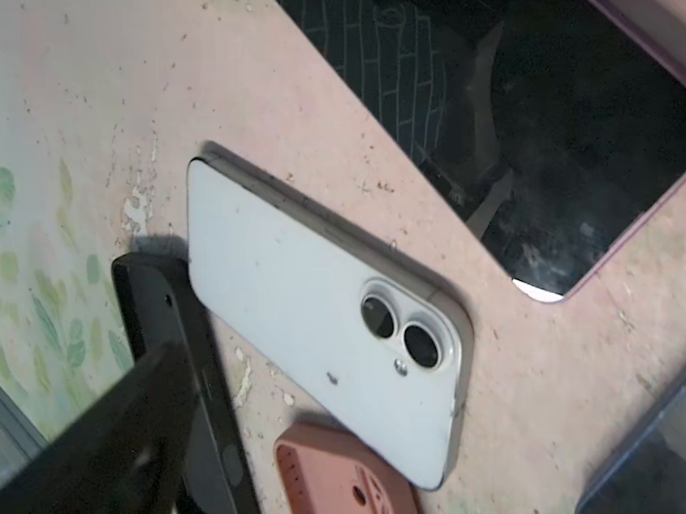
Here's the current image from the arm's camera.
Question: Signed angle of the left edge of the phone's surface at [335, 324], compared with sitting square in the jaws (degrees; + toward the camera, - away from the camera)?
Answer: -34

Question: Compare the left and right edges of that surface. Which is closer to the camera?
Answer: the right edge

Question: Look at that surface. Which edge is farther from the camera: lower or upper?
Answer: the lower edge

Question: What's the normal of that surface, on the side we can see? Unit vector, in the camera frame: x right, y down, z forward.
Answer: x=-0.68, y=0.41, z=-0.60

